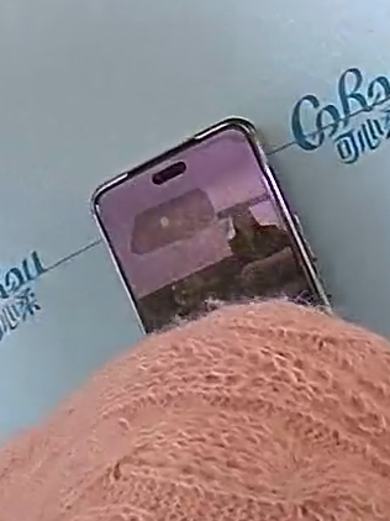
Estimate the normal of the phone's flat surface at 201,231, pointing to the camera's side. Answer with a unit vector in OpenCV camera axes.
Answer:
[-0.41, 0.04, -0.91]
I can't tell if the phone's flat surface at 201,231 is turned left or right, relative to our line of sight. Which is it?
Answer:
Left
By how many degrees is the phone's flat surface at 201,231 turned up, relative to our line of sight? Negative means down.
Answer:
-1
